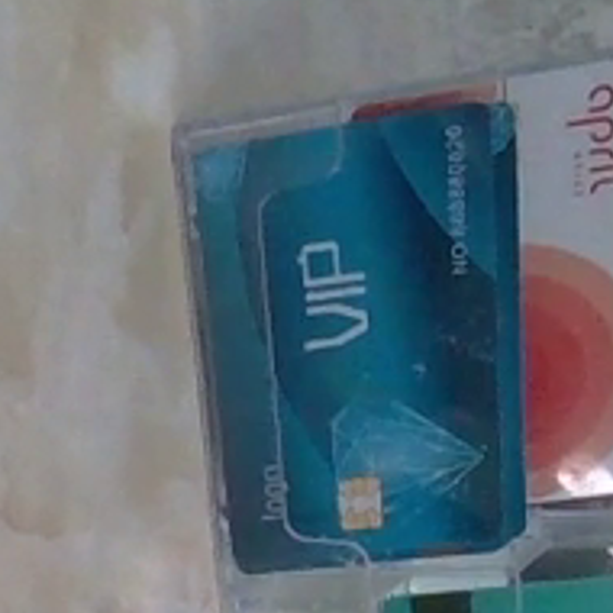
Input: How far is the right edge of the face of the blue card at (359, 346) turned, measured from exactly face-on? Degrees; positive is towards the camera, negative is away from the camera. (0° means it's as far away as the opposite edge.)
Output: -6
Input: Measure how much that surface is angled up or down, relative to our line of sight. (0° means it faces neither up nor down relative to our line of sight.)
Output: 8 degrees down.
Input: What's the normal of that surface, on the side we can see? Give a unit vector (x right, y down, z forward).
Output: x=0.07, y=0.12, z=-0.99
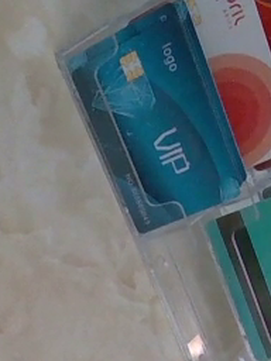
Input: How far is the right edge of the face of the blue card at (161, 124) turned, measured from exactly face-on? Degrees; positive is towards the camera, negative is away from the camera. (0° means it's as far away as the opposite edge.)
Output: 8
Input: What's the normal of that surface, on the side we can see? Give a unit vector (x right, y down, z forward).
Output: x=-0.17, y=0.18, z=-0.97
